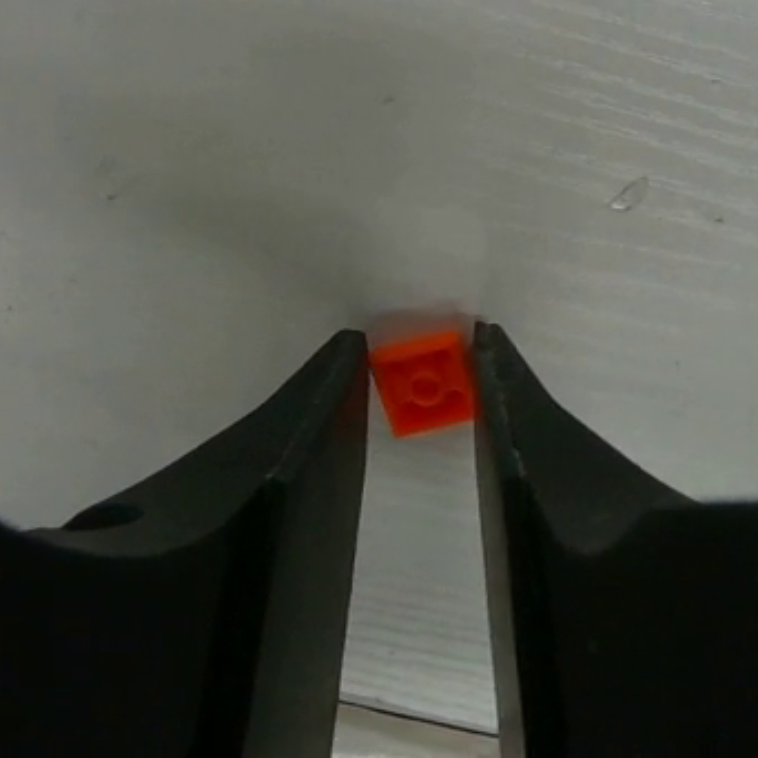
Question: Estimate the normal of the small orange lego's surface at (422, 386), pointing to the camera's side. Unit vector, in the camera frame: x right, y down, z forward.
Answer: [-0.13, 0.34, -0.93]

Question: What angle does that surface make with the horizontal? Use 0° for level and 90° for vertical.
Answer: 7 degrees

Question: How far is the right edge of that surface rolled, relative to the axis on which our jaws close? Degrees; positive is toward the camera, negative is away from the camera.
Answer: 3

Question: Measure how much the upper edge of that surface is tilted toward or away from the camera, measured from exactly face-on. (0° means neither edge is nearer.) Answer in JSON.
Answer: {"direction": "toward", "degrees": 20}

